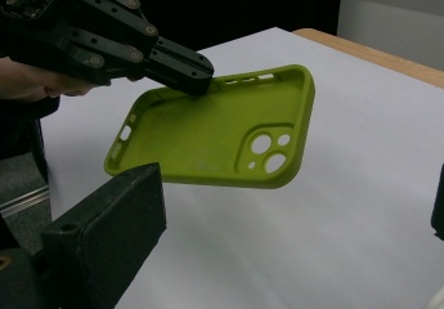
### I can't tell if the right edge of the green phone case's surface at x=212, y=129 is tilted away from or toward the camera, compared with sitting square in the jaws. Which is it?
Toward the camera.

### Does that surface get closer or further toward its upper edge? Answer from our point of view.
Further.

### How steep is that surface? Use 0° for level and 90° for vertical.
27 degrees.

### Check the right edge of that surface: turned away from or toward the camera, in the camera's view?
Toward the camera.

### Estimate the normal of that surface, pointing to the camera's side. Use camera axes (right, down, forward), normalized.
[-0.55, -0.46, -0.70]

